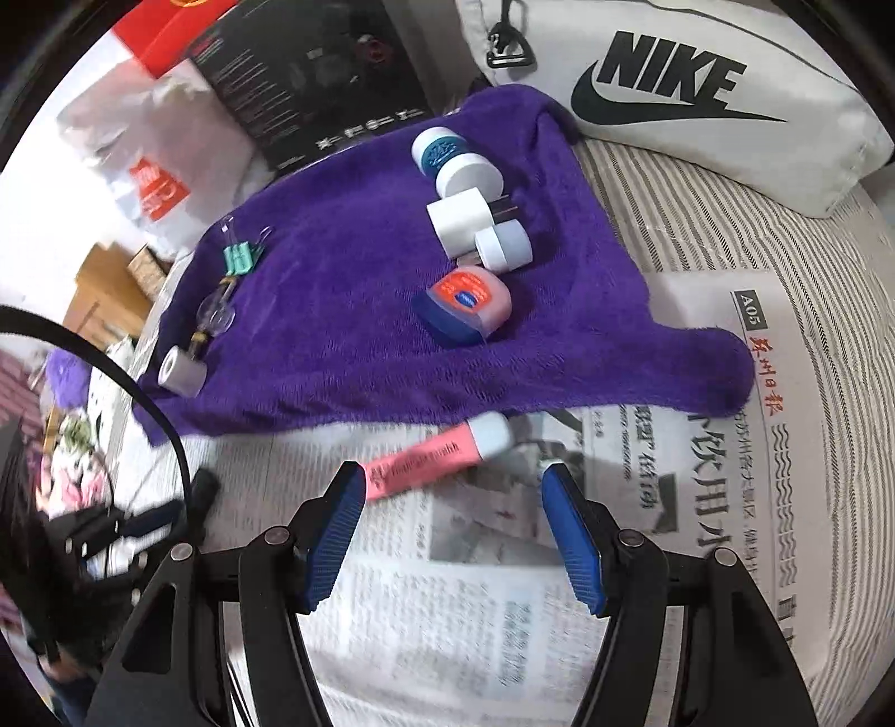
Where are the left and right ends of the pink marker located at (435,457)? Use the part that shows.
(361,488) and (509,424)
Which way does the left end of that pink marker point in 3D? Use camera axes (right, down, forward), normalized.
x=-0.89, y=0.44, z=0.14
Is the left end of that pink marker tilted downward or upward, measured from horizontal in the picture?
down
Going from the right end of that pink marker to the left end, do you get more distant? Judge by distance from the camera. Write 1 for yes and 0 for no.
1
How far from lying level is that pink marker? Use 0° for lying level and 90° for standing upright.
1 deg
